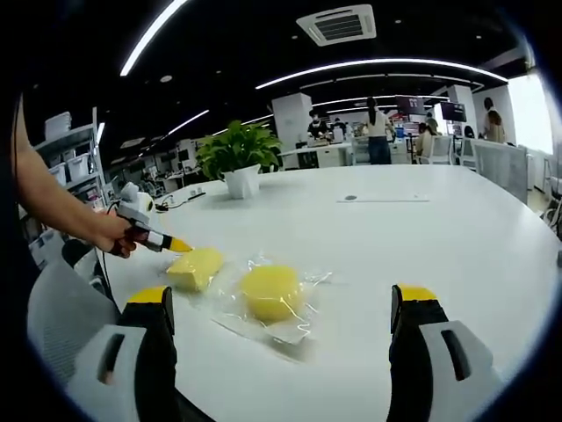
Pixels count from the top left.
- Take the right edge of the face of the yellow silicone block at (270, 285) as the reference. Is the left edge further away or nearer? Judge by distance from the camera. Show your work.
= Normal (right, down, forward): [-0.22, -0.89, -0.41]
Result: further away
